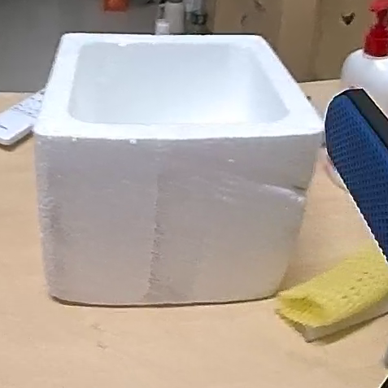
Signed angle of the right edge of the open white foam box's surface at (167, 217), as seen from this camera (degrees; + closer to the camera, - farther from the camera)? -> -6
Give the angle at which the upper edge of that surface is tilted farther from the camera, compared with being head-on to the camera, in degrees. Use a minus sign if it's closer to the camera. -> -42
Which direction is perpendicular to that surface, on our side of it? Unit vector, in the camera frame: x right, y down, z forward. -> [0.13, 0.63, -0.77]
